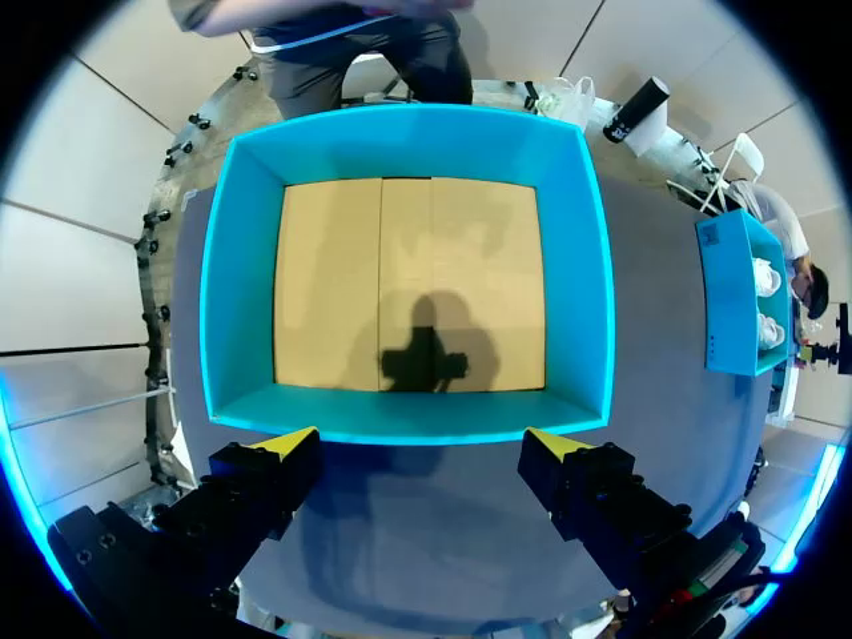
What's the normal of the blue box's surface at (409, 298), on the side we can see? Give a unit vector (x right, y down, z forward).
[0.01, -0.02, -1.00]
